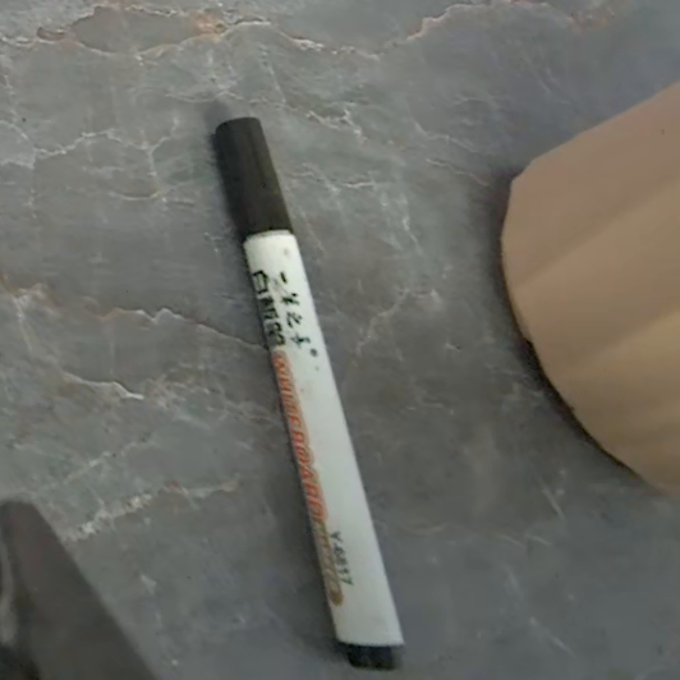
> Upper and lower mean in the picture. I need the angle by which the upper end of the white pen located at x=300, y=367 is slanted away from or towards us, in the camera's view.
Away from us by 5°
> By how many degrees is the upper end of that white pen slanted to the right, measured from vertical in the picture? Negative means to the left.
-15
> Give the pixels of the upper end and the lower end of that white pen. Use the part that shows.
x=234, y=119 and x=379, y=668
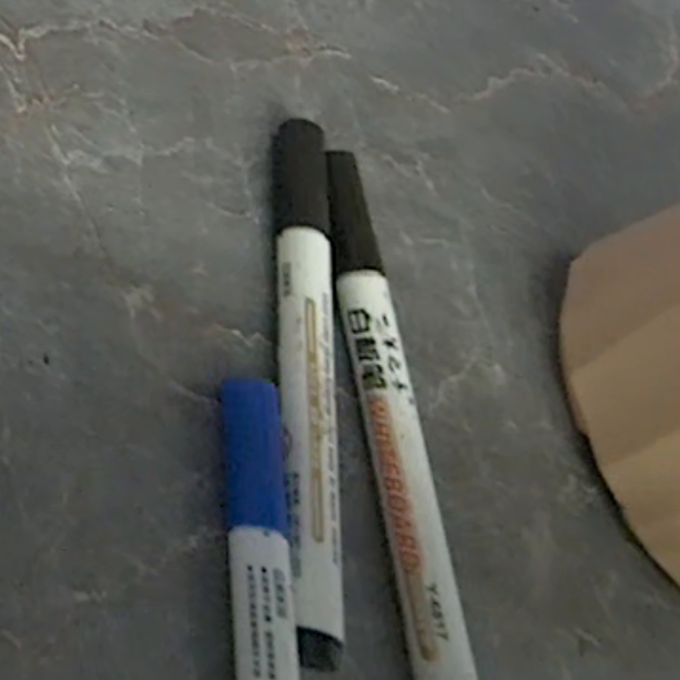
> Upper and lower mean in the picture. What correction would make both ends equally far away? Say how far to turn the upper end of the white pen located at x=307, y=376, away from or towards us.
Turn it towards us by 24°
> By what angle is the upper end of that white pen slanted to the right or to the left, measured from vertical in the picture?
To the left by 3°
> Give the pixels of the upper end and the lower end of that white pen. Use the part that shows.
x=294, y=118 and x=321, y=669
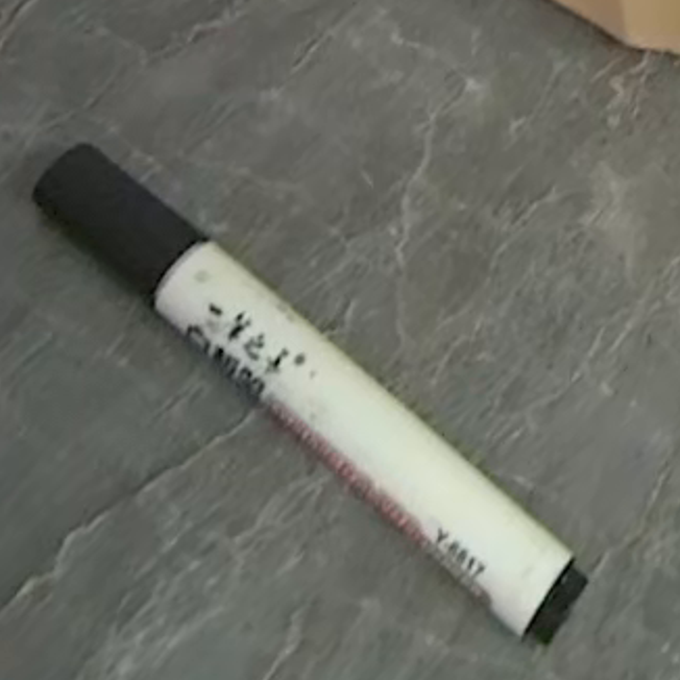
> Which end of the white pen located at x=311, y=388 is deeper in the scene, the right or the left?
The left end
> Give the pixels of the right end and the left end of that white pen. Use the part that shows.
x=568, y=614 and x=53, y=161
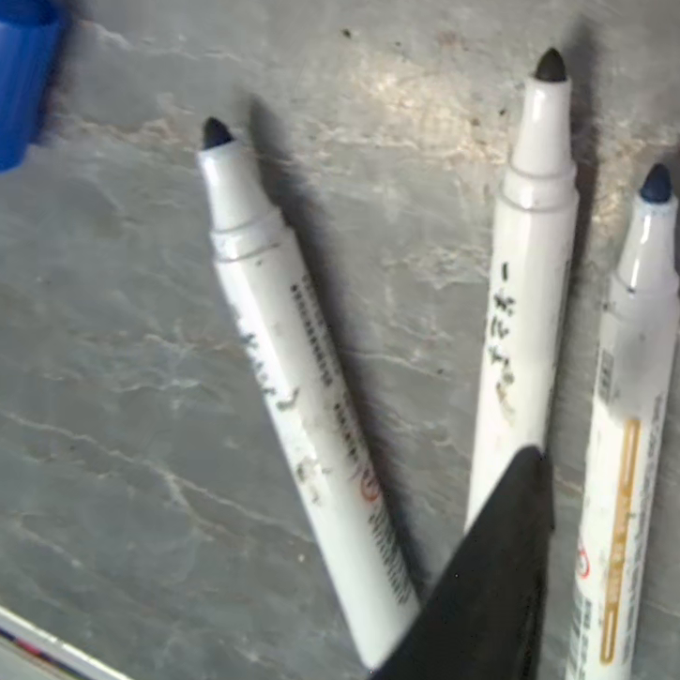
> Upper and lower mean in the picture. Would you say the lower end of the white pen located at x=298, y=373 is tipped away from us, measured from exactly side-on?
Yes
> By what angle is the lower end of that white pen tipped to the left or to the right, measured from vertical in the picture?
To the right by 20°
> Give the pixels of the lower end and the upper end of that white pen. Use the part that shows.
x=400, y=648 and x=206, y=120
